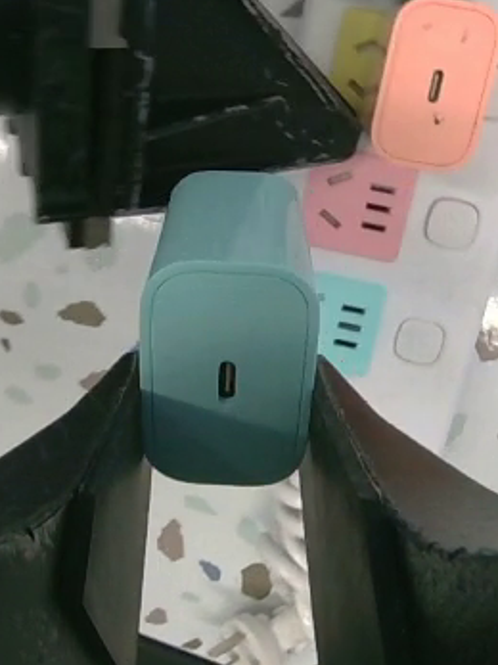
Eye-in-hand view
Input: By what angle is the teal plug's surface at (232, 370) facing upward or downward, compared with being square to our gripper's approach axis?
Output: 25° up.
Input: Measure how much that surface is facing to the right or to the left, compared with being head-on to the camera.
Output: 4° left.
